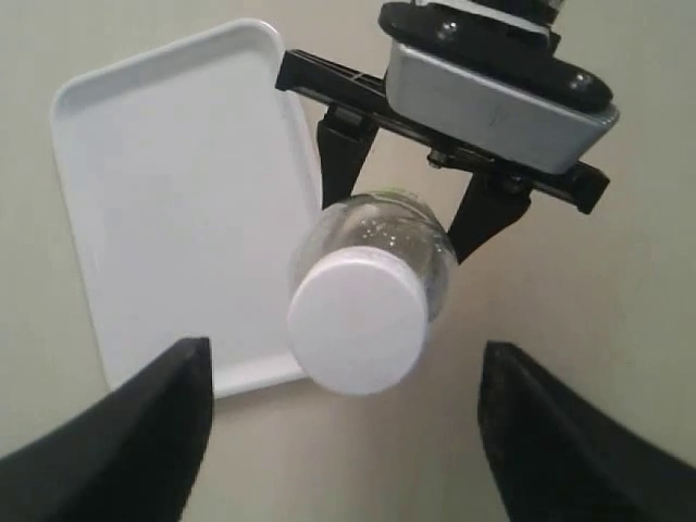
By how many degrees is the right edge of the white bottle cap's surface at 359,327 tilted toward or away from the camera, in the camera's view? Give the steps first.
Normal (right, down, forward): [-0.14, 0.01, -0.99]
Result: Toward the camera by 7°
